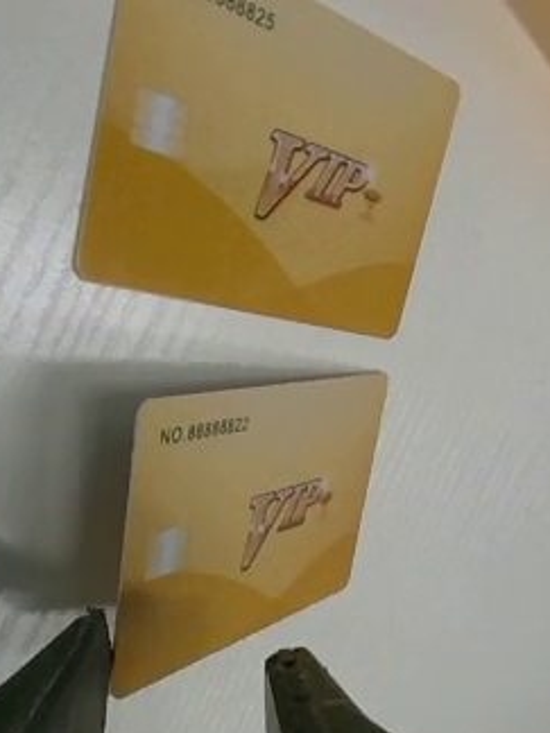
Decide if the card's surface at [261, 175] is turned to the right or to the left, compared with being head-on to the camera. right
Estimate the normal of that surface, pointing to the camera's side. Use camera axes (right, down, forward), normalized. (0.68, 0.22, -0.70)
